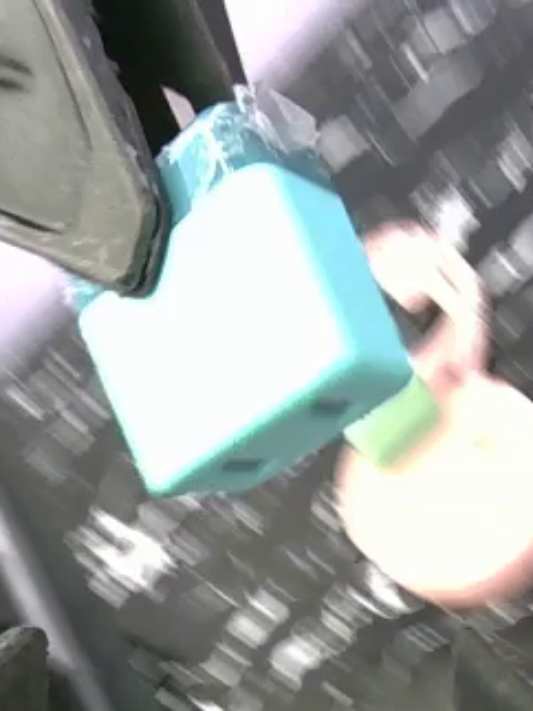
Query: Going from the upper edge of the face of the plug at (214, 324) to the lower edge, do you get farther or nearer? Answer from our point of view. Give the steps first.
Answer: Normal (right, down, forward): [-0.55, -0.10, -0.83]
Result: Nearer
